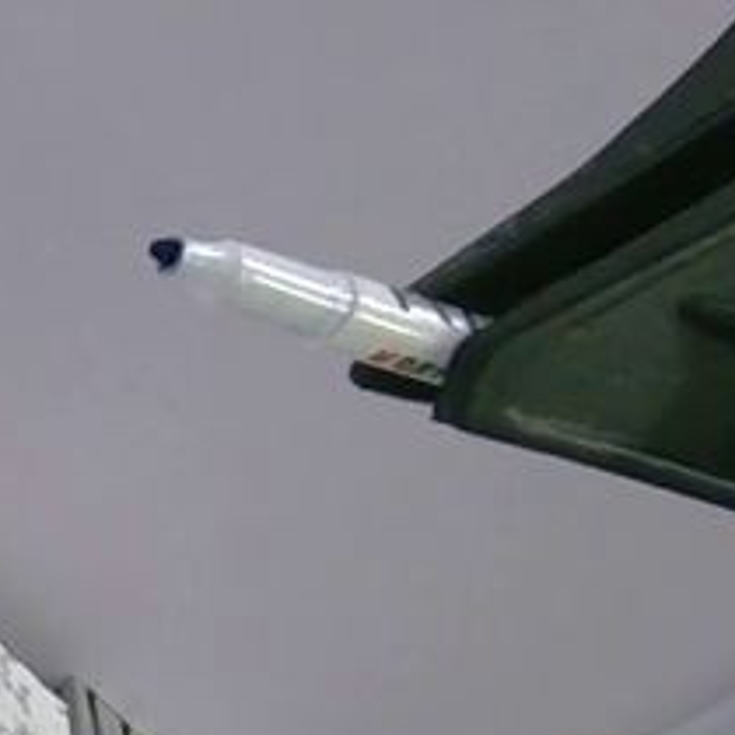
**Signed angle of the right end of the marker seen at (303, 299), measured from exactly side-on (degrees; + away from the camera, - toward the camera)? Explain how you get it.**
Ends: right (463, 356); left (150, 246)
Axis, left to right (right, down, forward): x=0.65, y=0.27, z=0.71
Result: 43

